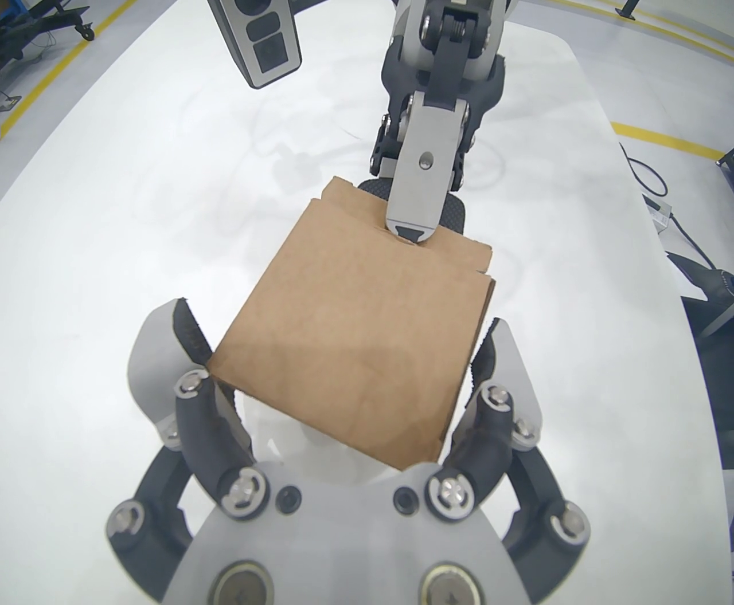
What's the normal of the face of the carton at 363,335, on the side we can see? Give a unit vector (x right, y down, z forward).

x=0.11, y=-0.34, z=-0.94

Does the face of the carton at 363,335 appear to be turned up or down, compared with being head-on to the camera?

Up.

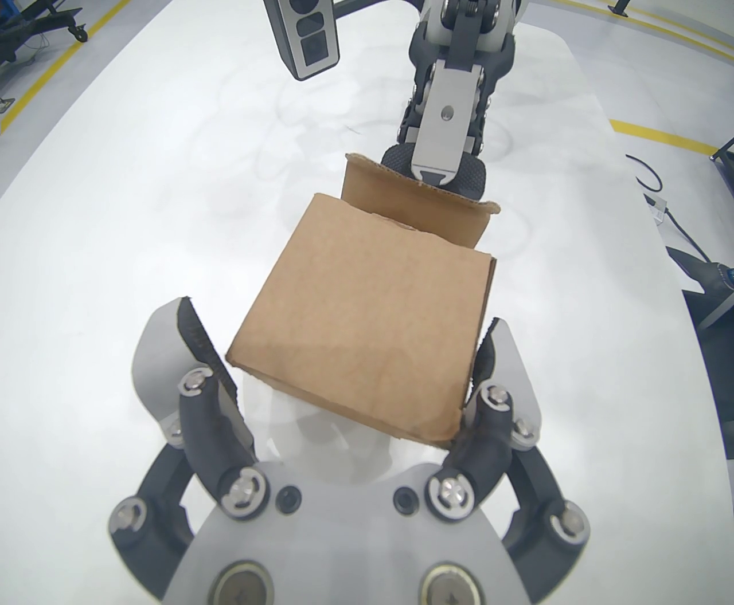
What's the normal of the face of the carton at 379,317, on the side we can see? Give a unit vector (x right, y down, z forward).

x=0.24, y=-0.38, z=-0.89

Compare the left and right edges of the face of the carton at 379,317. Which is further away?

Right.

